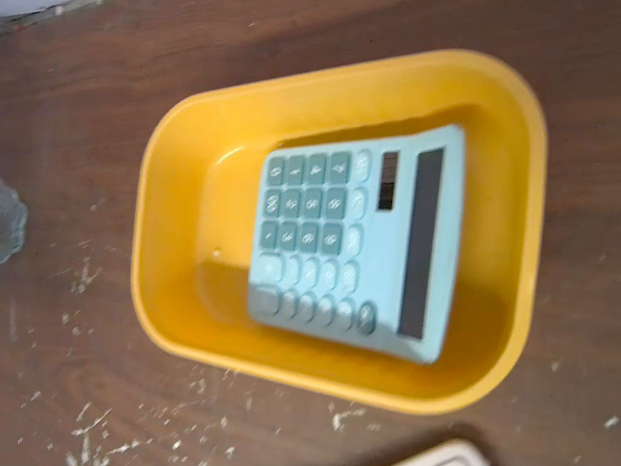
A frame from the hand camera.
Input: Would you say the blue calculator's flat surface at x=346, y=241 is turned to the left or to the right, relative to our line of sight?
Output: Left.
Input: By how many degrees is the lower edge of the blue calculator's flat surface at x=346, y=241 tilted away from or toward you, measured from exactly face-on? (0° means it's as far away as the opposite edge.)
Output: Toward by 8°.
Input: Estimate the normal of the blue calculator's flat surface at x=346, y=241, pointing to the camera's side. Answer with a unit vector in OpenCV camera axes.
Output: (-0.52, -0.13, -0.85)
